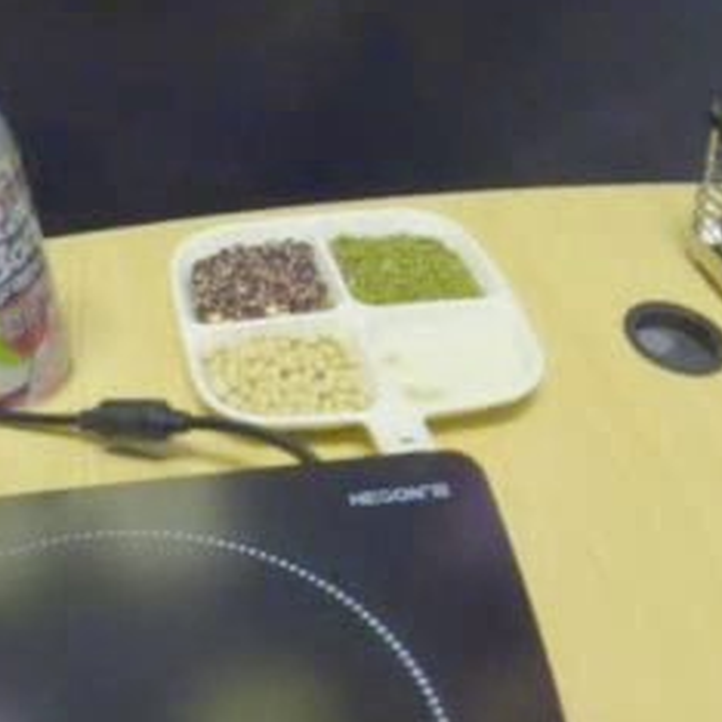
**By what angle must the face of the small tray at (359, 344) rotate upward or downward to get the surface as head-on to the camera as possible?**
Turn it 51 deg downward.

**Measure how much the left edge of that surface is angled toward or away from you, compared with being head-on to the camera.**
3 deg away from me.

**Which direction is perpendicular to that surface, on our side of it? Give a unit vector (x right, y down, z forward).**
[-0.03, -0.76, -0.65]

